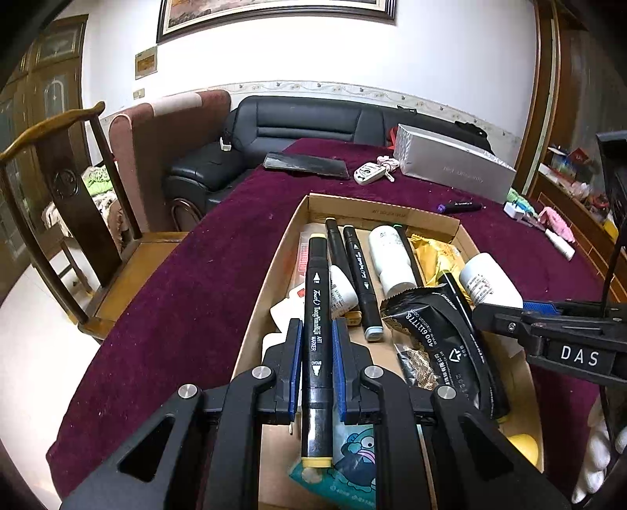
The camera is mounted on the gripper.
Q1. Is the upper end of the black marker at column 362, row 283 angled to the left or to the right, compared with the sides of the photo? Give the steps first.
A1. Ends: upper column 347, row 225; lower column 376, row 341
Result: To the left

